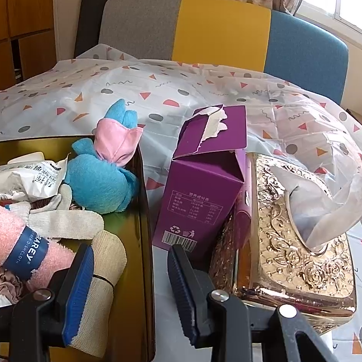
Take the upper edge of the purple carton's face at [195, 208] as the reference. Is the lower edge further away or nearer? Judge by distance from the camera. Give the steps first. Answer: Normal (right, down, forward): (-0.20, 0.59, -0.78)
Result: Further away.
